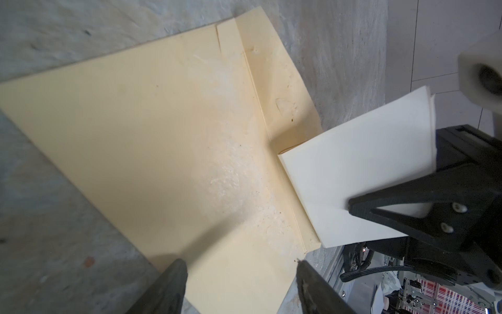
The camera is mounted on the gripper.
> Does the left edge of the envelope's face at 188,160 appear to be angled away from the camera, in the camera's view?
No.
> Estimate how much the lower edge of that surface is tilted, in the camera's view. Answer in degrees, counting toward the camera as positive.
-4
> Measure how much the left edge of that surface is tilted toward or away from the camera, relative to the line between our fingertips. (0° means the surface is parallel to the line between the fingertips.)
42 degrees toward.
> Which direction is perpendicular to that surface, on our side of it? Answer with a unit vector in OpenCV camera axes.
[0.71, 0.05, -0.70]
